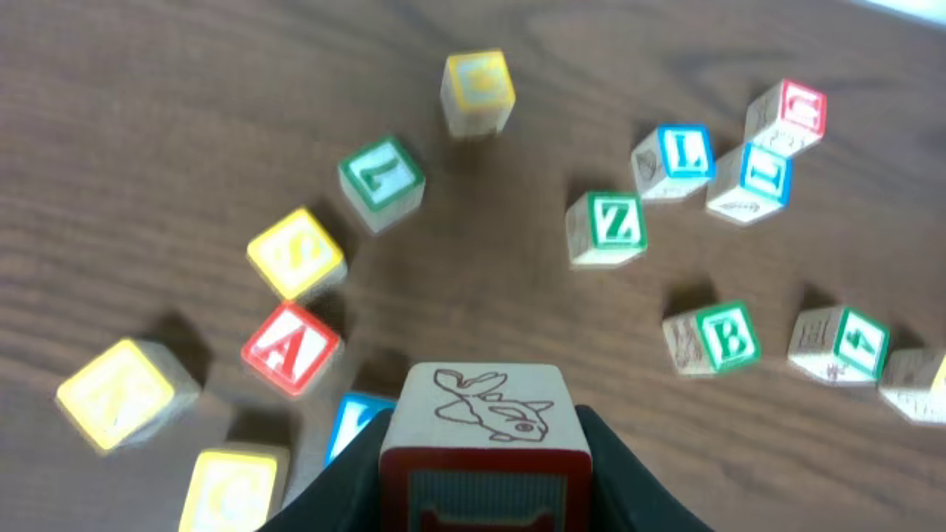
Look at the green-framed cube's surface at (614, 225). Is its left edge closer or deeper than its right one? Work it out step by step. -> Normal (right, down, forward): [0.18, -0.22, -0.96]
Result: Closer
